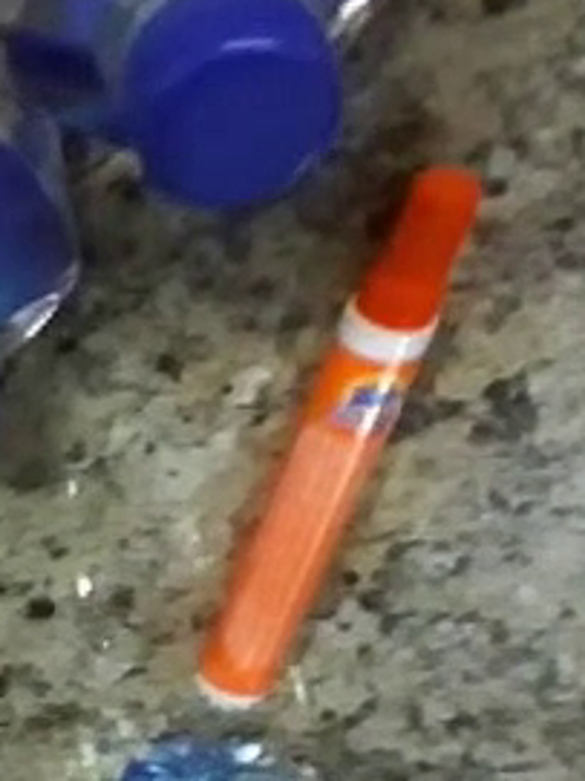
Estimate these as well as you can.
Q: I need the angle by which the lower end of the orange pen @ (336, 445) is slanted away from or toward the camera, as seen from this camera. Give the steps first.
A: Ends: lower (225, 703); upper (454, 168)
Axis, upper to lower (right, down, forward): [-0.27, 0.79, 0.55]
Result: 35 degrees away
